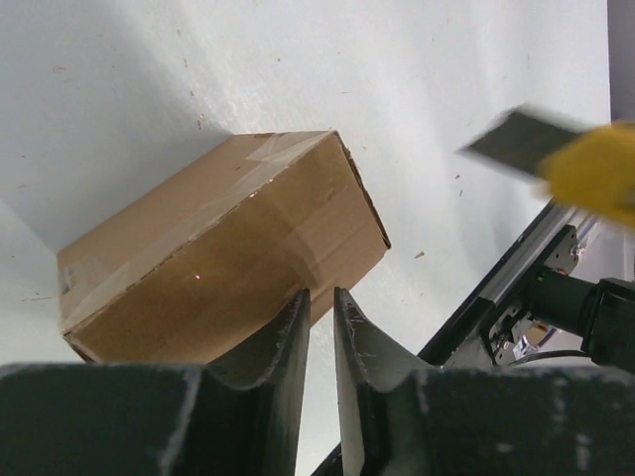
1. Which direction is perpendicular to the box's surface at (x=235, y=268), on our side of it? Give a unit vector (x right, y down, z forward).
x=0.53, y=0.18, z=-0.83
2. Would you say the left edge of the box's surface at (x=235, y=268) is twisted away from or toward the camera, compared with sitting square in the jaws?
toward
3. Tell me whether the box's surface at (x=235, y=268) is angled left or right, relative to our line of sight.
right
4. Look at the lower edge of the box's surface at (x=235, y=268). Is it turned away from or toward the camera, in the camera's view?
away
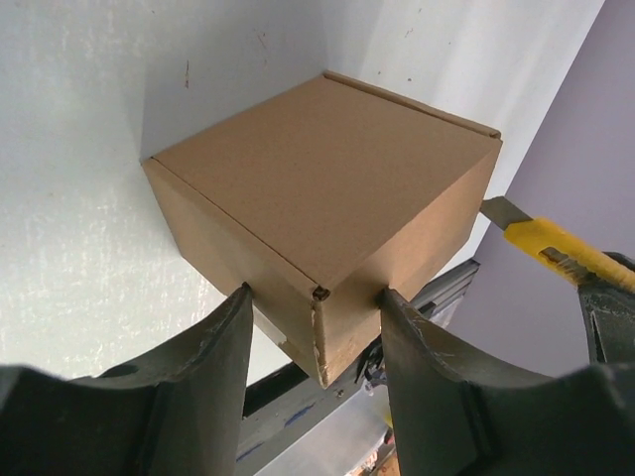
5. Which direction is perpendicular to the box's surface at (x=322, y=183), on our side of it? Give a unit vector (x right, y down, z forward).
x=-0.03, y=-0.70, z=-0.72
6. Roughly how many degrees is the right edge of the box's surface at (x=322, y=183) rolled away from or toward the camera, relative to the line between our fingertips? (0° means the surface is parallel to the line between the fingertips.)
1 degree toward
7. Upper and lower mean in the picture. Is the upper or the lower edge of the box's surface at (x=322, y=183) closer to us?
lower
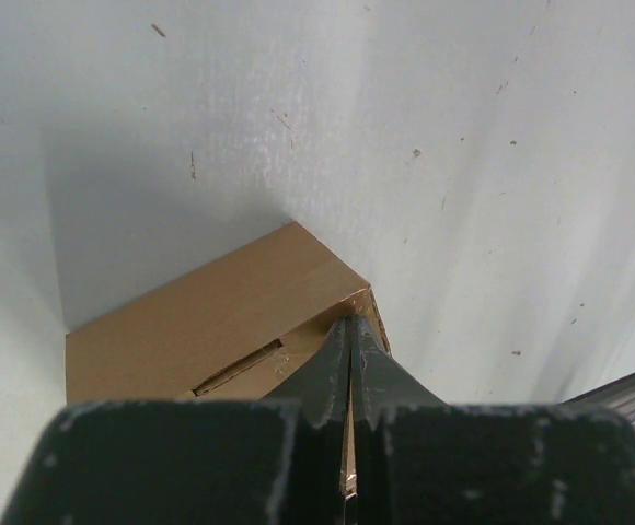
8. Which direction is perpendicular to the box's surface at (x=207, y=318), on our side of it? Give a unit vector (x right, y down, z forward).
x=-0.25, y=-0.79, z=-0.56
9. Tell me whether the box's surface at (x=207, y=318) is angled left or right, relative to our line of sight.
left
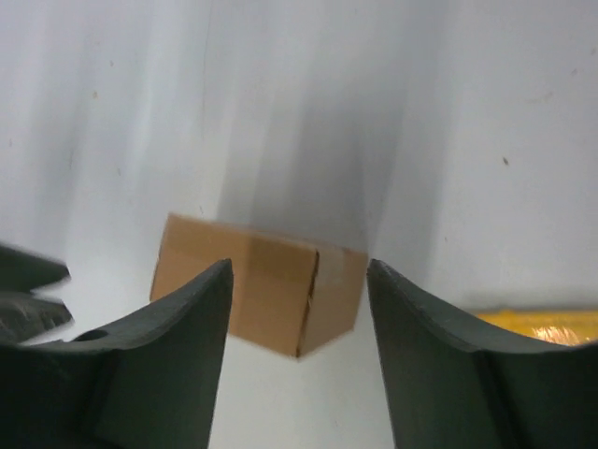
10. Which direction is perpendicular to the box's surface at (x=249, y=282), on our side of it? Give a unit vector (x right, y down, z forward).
x=-0.43, y=-0.10, z=-0.90
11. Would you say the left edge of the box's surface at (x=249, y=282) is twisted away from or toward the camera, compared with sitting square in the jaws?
away
